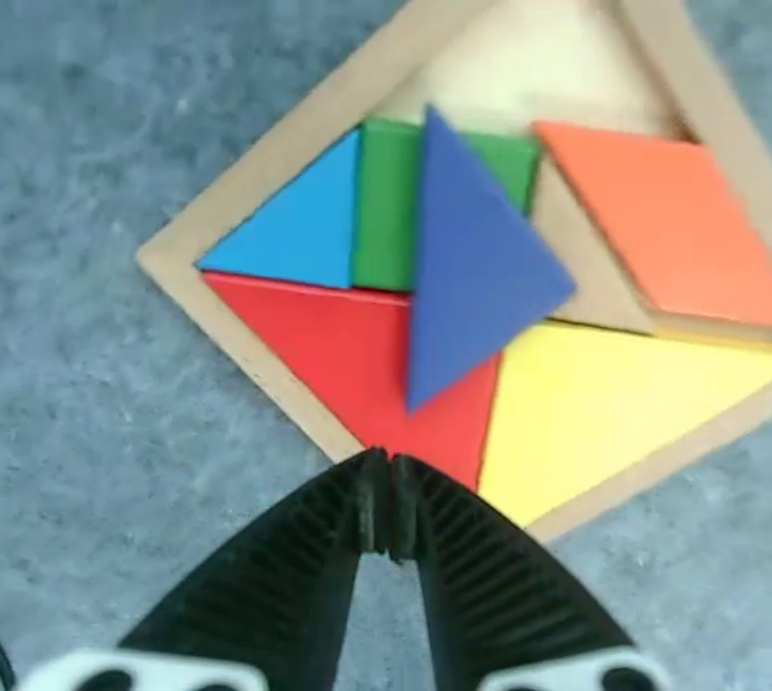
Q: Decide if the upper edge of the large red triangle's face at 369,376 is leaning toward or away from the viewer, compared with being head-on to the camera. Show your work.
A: Normal (right, down, forward): x=-0.11, y=0.41, z=-0.90
Result: toward
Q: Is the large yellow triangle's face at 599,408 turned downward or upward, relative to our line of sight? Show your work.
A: Normal (right, down, forward): x=-0.08, y=0.40, z=-0.91
Result: down
